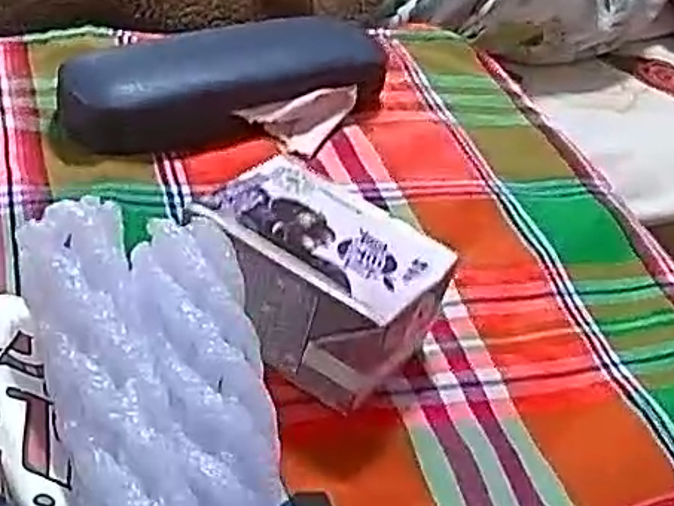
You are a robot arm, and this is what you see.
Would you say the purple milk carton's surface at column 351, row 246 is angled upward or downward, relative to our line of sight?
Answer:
up
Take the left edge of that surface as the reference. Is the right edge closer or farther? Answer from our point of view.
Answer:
farther
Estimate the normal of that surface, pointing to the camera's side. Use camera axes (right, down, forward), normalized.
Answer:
x=0.29, y=-0.80, z=-0.52
